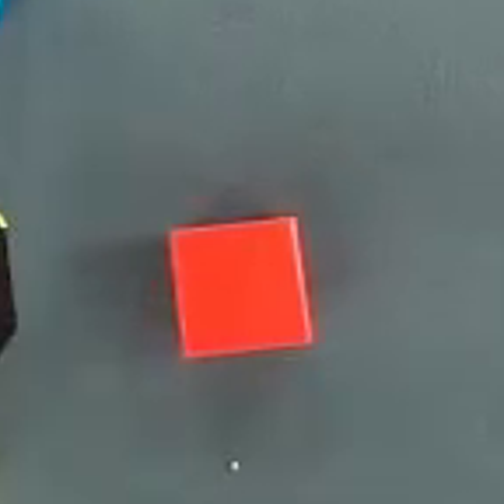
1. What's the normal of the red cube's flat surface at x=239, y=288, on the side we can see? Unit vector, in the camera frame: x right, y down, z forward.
(0.02, 0.00, -1.00)
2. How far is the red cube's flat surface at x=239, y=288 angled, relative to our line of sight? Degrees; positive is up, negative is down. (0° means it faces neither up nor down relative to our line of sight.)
-3
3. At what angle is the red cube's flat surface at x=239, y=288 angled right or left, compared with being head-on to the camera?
0 deg
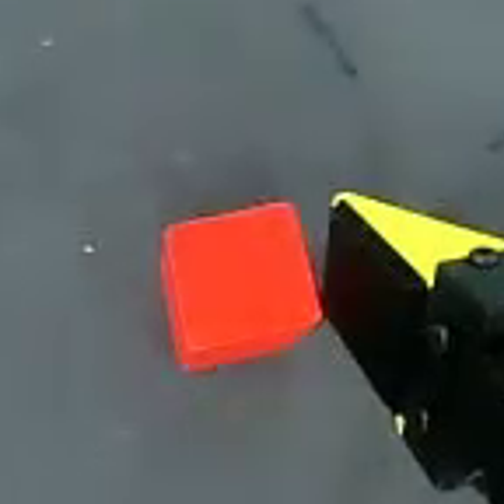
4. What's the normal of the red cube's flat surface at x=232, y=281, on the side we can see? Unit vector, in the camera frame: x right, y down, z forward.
(0.14, -0.29, -0.95)
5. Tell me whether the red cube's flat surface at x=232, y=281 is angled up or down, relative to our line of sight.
Up
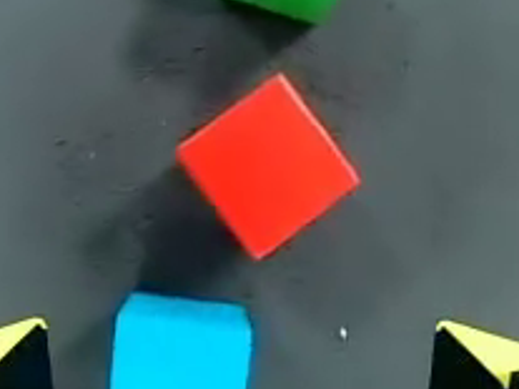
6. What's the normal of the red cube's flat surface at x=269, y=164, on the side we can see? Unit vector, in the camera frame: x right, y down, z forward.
(0.11, -0.01, -0.99)
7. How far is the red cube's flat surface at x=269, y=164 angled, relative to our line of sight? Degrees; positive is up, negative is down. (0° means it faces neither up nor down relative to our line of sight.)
4
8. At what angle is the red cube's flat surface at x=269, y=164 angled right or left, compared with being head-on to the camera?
7 deg right
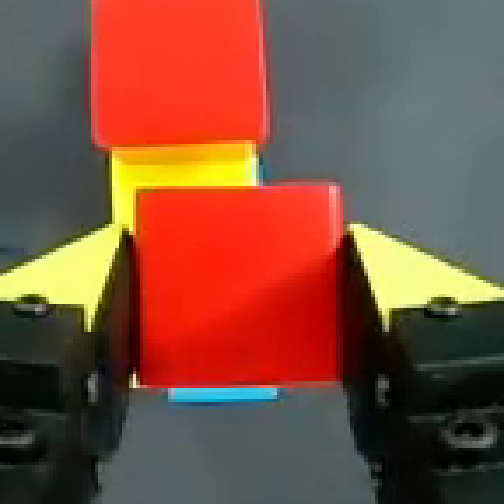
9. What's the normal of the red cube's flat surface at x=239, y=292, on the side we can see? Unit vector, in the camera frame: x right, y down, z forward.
(0.03, -0.10, -0.99)
